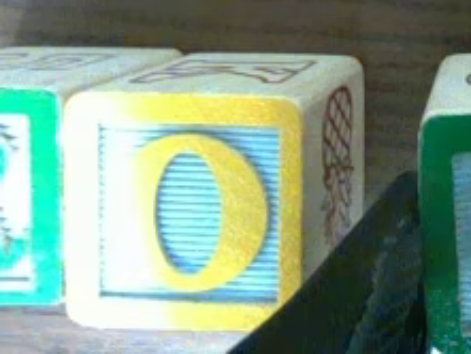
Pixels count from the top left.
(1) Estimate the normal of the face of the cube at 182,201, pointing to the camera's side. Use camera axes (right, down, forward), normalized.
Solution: (-0.36, 0.29, -0.89)
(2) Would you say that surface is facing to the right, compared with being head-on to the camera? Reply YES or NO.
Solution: NO
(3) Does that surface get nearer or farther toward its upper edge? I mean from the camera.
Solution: Nearer
